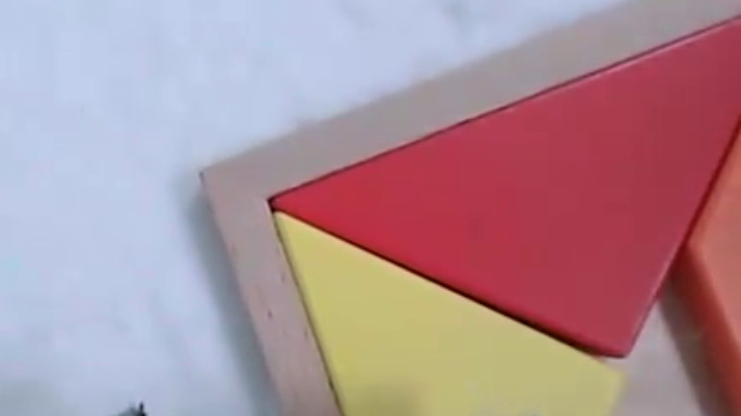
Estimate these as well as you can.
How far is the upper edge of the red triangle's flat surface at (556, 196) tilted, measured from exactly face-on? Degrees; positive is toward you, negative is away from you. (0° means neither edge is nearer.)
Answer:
-9
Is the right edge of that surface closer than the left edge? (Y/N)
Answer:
N
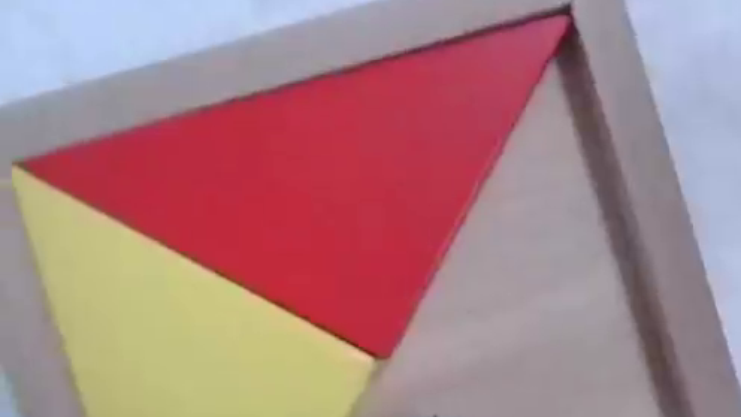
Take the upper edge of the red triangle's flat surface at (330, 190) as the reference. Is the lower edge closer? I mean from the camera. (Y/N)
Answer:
Y
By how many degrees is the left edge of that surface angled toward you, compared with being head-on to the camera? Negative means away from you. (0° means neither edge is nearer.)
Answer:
-8
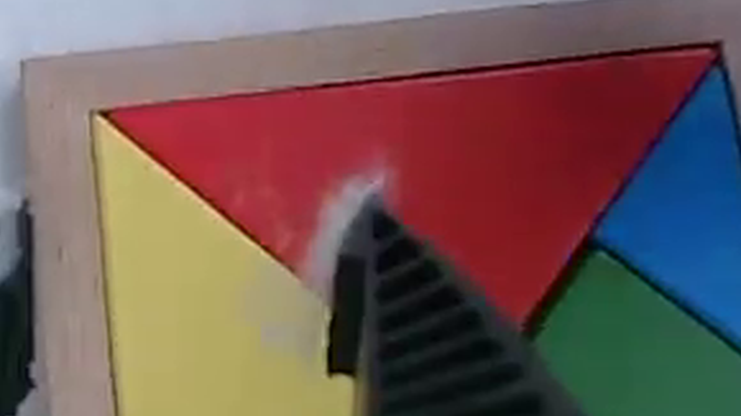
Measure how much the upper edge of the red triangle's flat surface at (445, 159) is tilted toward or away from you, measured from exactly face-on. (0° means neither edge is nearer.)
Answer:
away from me by 8 degrees
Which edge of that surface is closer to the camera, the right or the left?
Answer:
the left edge
